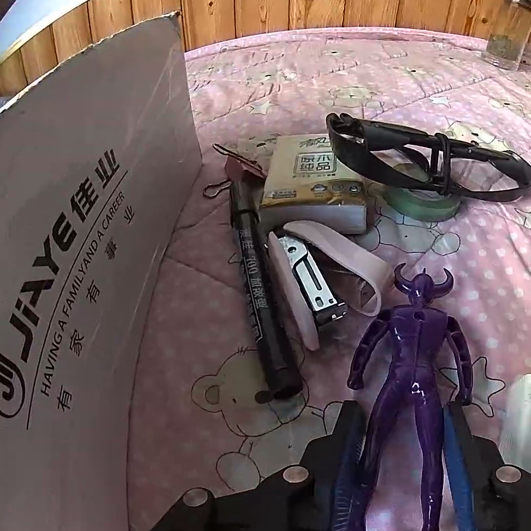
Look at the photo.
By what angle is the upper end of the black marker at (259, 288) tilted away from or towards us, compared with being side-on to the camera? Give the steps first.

Ends: upper (239, 176); lower (289, 398)
Axis, lower to upper (right, down, forward): (-0.19, -0.73, 0.65)
Result: Away by 43 degrees

